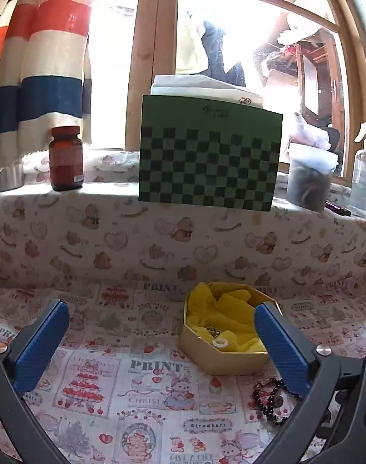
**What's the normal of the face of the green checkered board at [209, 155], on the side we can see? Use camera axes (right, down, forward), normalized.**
(0.05, 0.41, -0.91)

